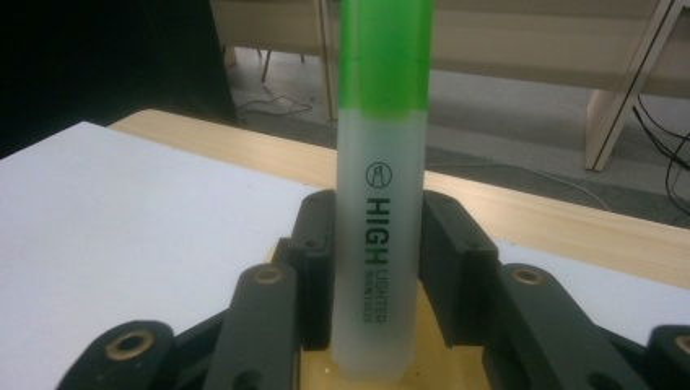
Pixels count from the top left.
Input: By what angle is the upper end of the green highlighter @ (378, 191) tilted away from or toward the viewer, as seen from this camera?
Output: toward by 13°
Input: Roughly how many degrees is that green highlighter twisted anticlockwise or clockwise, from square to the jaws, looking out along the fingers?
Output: 0°
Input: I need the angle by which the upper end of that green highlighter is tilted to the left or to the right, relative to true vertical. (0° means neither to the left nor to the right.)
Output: right by 1°
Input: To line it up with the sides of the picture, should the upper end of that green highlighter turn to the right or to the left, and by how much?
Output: turn it left by 1°
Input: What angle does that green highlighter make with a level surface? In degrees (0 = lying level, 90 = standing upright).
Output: 60°
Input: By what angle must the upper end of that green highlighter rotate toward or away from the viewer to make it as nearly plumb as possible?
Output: turn it toward the viewer by 30°
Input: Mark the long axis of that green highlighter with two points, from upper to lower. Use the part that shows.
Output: (382, 0) and (373, 380)
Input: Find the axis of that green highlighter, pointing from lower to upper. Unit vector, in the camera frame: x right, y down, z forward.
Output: x=0.01, y=-0.98, z=-0.18
